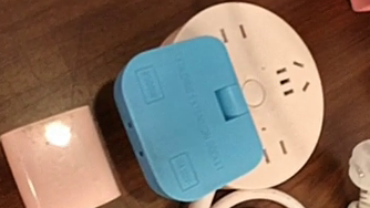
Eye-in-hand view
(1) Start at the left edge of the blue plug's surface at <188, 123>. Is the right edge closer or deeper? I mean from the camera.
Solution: deeper
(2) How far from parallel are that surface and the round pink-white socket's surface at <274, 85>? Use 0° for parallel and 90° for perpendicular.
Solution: 1°
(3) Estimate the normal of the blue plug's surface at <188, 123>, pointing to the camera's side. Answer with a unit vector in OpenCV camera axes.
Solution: (0.40, -0.17, -0.90)
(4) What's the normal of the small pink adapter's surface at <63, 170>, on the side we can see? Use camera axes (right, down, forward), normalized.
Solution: (0.41, -0.16, -0.90)
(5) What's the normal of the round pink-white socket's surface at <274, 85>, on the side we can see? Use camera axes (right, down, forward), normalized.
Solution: (0.40, -0.15, -0.90)
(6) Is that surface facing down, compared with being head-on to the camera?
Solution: no
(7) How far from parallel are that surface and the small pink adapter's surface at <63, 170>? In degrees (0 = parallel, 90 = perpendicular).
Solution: 1°
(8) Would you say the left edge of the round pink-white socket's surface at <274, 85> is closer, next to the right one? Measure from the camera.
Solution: yes
